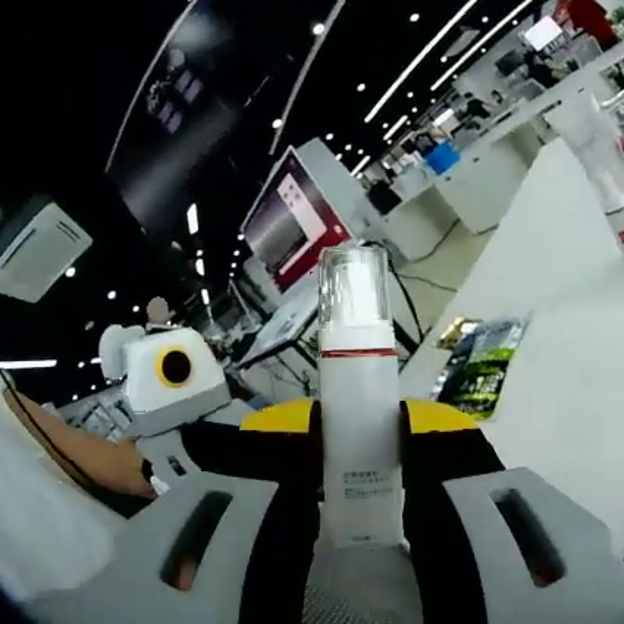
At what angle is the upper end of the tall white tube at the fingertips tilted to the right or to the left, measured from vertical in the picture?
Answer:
2 degrees left
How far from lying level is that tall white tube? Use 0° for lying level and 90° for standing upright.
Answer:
43 degrees
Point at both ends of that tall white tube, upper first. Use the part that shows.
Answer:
(355, 248) and (366, 547)
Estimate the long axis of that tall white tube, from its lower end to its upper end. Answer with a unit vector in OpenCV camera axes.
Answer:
x=0.01, y=-0.98, z=0.22
